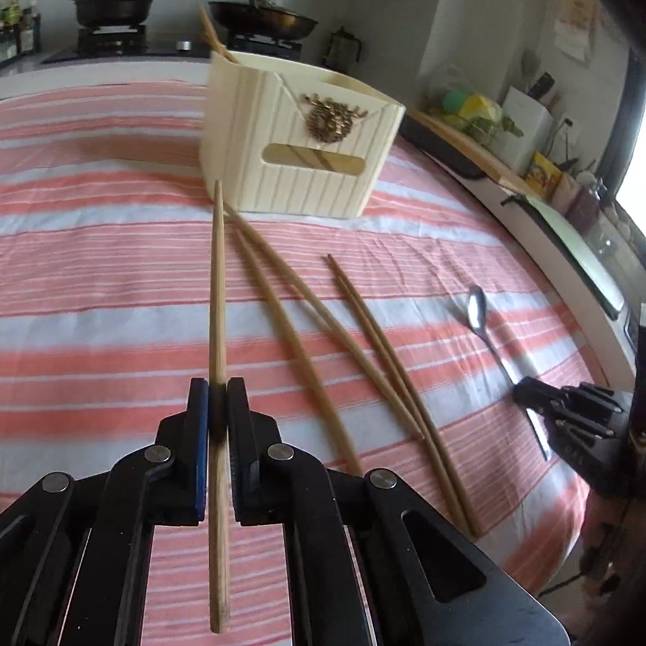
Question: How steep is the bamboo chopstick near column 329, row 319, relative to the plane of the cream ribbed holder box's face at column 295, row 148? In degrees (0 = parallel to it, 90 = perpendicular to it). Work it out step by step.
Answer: Ends: lower column 423, row 439; upper column 224, row 205
Axis, upper to lower (right, down, forward): [0.63, 0.73, -0.27]
Other normal: [0.31, 0.80, -0.51]
Result: 67°

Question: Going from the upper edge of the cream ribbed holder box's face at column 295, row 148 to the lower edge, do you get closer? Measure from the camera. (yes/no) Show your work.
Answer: Normal (right, down, forward): [0.31, 0.80, -0.51]
Result: No

